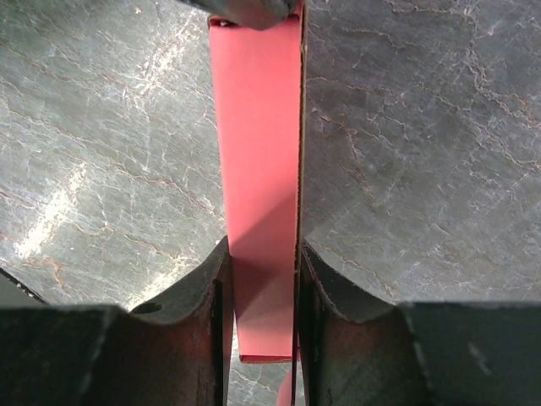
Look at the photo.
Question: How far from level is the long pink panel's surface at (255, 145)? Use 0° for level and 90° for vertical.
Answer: 5°.

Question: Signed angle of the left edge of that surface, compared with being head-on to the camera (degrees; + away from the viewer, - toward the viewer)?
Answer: 7

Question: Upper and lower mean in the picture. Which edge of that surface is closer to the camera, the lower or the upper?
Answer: Upper.

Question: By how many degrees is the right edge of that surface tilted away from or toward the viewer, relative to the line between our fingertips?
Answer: 6° toward.

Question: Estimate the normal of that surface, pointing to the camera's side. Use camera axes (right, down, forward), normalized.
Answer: (-0.08, 0.47, -0.88)

